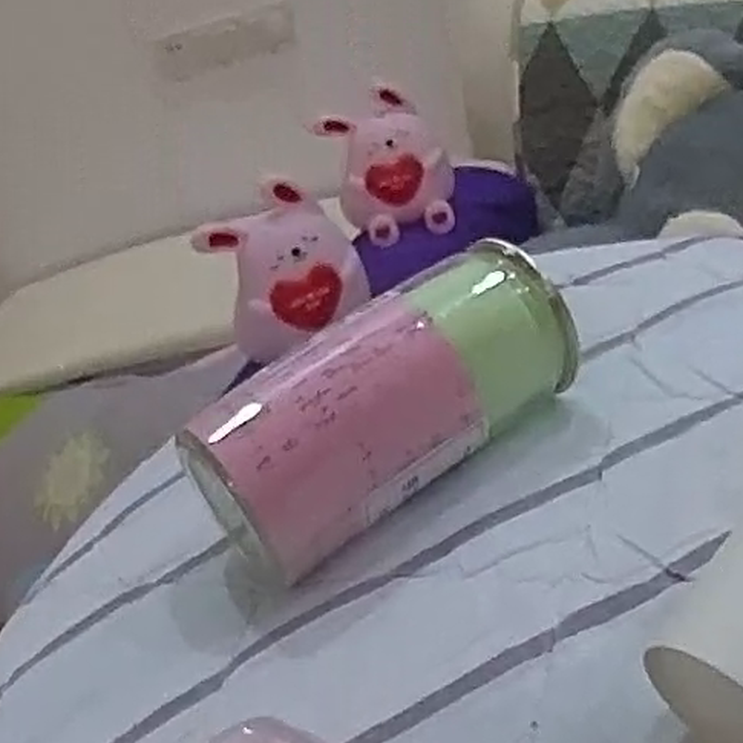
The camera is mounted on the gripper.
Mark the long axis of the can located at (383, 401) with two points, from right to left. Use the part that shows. (558, 291) and (217, 524)
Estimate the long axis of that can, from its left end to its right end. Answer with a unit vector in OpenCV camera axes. [0.79, -0.51, 0.33]
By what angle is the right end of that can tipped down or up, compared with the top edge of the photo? 34° up
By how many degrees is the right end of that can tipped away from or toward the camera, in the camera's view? 20° away
